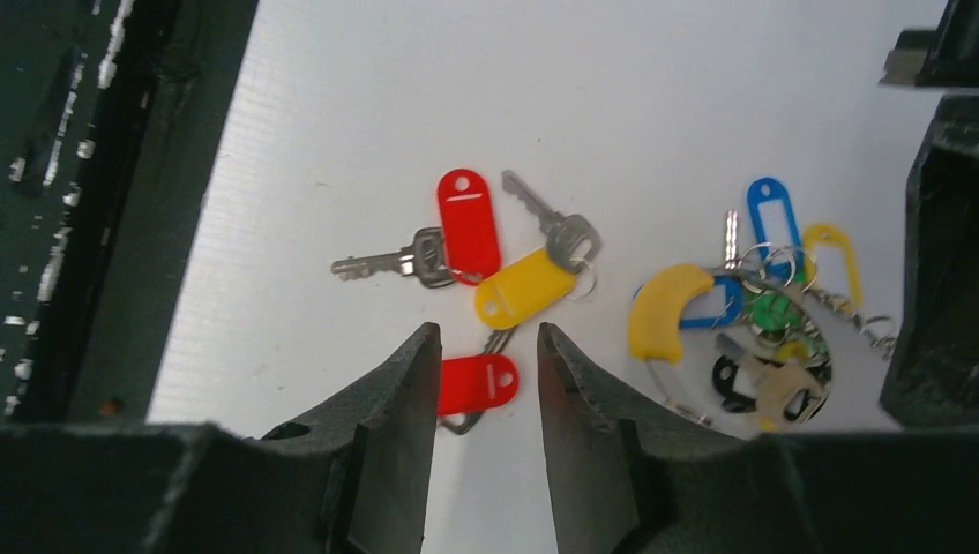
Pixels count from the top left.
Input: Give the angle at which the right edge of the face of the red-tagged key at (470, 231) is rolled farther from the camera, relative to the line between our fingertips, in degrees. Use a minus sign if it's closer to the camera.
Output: 11
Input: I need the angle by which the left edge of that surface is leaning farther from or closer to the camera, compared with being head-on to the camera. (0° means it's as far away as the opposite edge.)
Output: Closer by 9°
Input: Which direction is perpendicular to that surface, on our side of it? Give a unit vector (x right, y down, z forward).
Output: x=0.20, y=-0.05, z=-0.98
